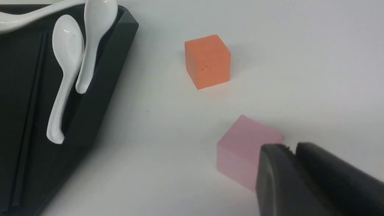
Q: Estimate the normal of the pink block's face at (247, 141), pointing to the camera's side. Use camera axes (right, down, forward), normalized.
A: (-0.06, -0.71, -0.71)
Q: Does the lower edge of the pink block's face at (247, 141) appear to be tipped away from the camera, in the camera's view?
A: nope
